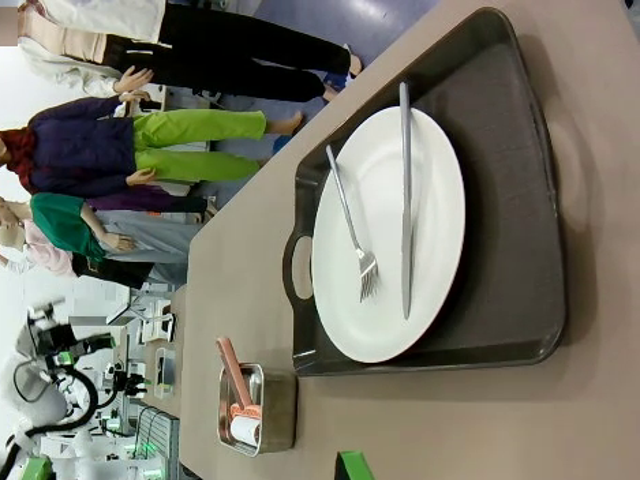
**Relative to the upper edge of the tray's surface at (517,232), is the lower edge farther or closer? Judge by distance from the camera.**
closer

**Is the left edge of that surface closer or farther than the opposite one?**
farther

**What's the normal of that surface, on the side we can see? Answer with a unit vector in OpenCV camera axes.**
(-0.83, -0.16, -0.53)

